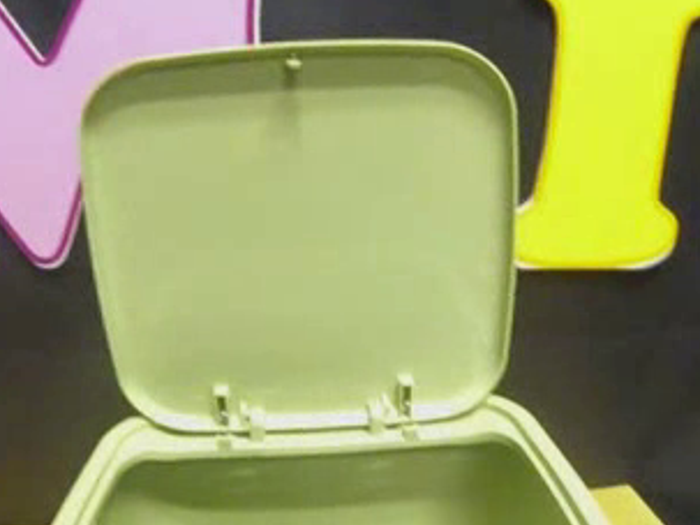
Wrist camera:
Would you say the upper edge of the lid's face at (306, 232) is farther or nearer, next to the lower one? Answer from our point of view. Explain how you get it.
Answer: Normal (right, down, forward): x=0.07, y=0.25, z=-0.97
Result: nearer
